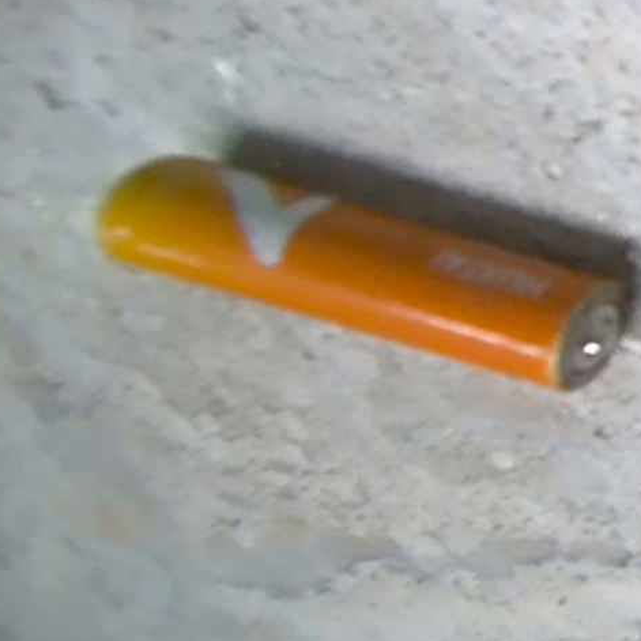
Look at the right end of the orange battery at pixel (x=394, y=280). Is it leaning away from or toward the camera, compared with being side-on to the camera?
Toward.

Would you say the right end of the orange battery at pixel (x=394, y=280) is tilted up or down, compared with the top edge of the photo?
Down.

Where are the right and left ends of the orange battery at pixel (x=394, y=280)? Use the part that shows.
(x=614, y=345) and (x=107, y=195)

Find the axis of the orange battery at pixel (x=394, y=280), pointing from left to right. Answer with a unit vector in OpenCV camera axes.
[0.73, 0.33, -0.60]

